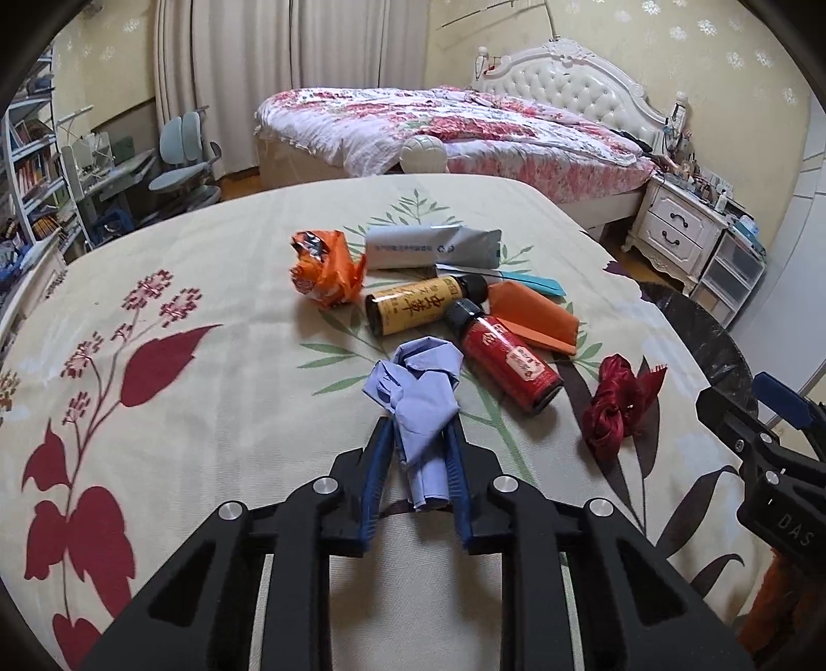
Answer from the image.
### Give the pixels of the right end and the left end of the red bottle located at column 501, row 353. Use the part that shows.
column 550, row 402 and column 451, row 304

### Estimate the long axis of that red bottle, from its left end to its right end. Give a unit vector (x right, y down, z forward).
x=0.54, y=0.62, z=-0.57

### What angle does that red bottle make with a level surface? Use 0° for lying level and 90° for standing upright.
1 degree

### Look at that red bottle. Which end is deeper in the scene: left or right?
the left end

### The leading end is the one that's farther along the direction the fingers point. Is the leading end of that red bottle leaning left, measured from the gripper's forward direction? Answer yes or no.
yes

